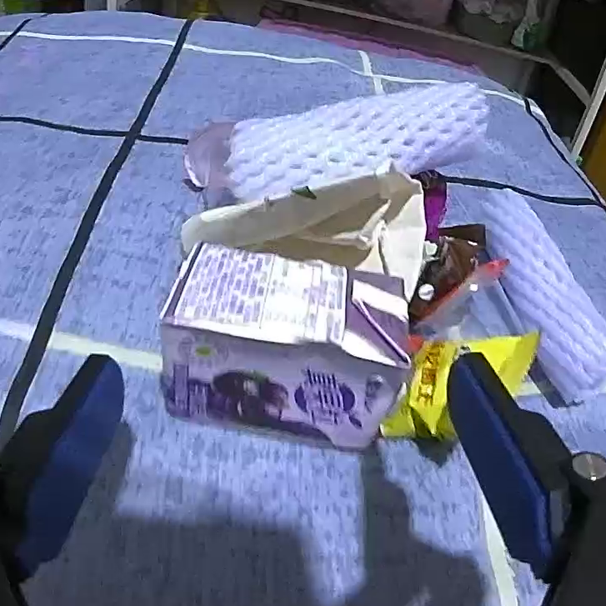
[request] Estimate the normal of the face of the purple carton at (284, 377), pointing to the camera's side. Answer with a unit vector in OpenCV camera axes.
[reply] x=-0.04, y=0.65, z=-0.75
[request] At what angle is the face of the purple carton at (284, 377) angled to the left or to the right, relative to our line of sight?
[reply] 6° left
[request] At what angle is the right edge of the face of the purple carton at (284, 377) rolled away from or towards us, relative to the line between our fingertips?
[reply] 5° towards
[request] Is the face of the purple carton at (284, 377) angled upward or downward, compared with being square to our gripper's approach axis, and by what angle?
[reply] 17° down
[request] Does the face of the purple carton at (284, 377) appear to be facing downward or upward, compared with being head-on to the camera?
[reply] down
